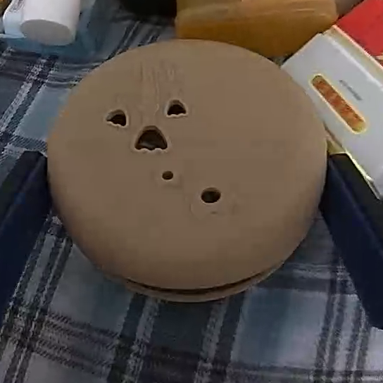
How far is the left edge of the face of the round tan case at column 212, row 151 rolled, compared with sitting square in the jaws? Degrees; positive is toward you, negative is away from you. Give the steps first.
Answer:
Normal (right, down, forward): (-0.07, -0.49, -0.87)
Line between the fingertips: (1.00, 0.00, 0.03)
Result: -6
